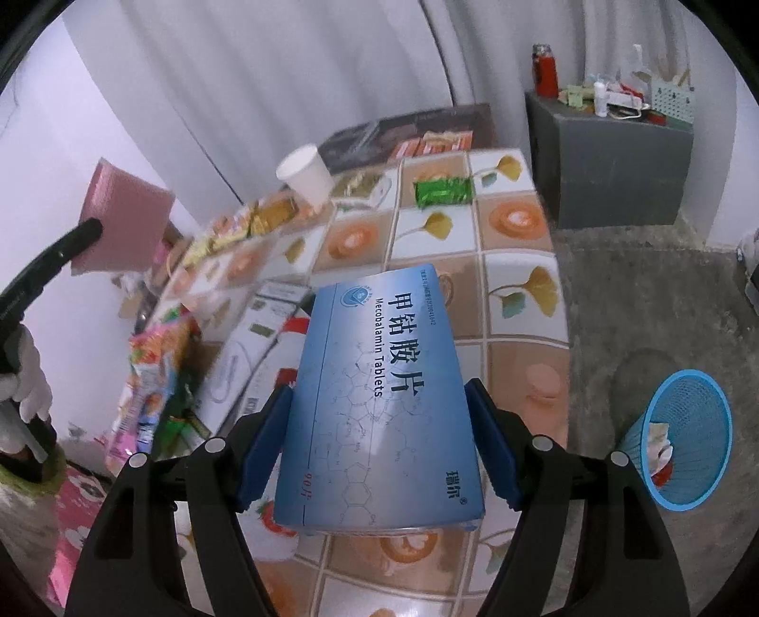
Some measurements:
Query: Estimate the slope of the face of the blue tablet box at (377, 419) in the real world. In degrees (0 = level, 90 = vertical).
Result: 12 degrees
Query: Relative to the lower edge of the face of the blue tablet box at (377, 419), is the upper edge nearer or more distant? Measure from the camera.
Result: More distant
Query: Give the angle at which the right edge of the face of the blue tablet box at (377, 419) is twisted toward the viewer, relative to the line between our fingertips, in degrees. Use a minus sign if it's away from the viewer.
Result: 13
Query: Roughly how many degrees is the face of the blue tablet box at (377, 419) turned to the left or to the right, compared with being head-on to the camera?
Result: 14 degrees left
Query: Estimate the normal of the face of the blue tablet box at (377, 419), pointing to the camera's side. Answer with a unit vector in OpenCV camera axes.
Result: (-0.22, -0.72, -0.66)
